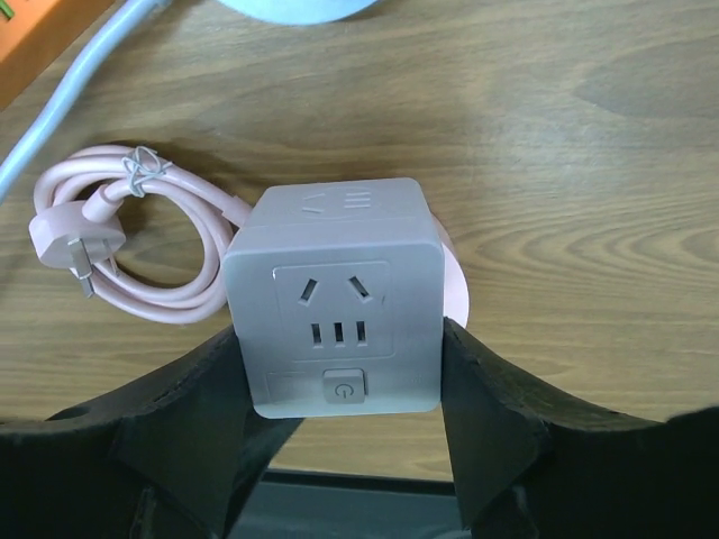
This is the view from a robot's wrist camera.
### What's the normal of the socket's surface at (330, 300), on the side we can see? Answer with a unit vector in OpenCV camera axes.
[-0.02, 0.47, -0.88]

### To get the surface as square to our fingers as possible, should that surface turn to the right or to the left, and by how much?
turn it right by 1 deg

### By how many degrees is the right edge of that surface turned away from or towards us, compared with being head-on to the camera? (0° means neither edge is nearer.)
towards by 5 deg

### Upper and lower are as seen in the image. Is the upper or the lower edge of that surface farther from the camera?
lower

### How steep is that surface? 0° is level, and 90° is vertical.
9 deg

